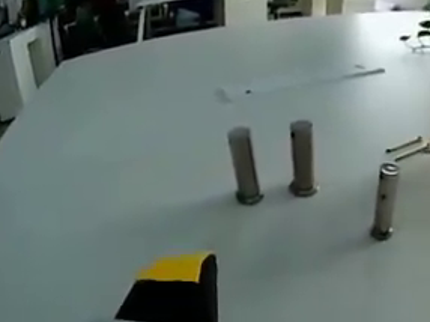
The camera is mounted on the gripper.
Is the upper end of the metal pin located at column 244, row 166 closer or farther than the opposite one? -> closer
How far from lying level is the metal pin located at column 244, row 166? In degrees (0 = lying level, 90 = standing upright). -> 88 deg
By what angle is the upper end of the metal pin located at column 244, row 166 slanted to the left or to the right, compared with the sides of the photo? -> 10 deg to the left
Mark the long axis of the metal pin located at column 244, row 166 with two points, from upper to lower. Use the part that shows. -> column 238, row 127 and column 251, row 204
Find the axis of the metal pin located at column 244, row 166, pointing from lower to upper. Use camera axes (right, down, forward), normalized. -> x=-0.18, y=-0.83, z=-0.52
